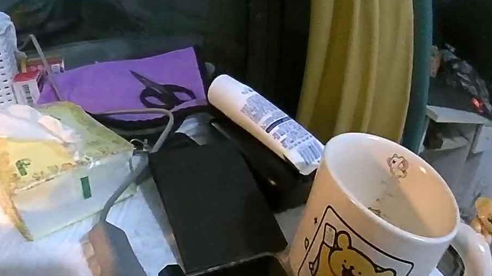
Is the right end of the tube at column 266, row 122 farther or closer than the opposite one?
Closer.
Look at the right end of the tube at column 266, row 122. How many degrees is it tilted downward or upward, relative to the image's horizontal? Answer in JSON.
{"direction": "down", "degrees": 37}
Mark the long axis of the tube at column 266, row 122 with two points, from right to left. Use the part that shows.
column 318, row 164 and column 210, row 83
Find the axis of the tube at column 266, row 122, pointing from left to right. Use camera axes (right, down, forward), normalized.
x=0.73, y=0.55, z=-0.40
